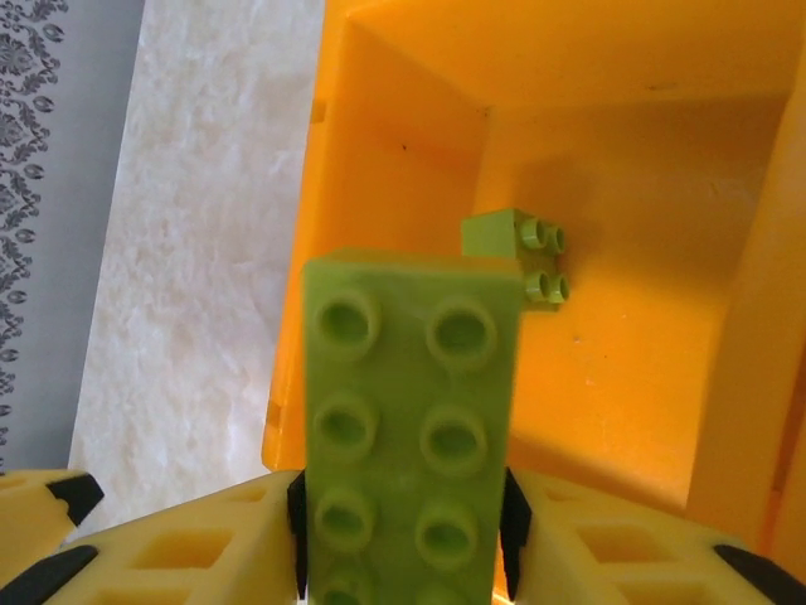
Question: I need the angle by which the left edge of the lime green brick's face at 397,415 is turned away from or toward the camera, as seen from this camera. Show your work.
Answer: Normal (right, down, forward): x=-0.11, y=0.24, z=-0.96
Result: away by 8°

